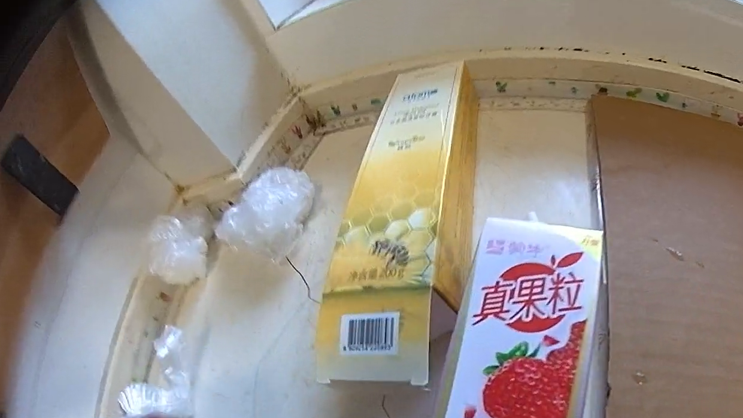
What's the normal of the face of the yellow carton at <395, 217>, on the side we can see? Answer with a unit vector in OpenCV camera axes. x=-0.43, y=-0.63, z=-0.65
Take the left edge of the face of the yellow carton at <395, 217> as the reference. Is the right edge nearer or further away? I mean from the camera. nearer
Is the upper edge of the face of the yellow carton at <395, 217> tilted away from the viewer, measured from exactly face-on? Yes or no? yes
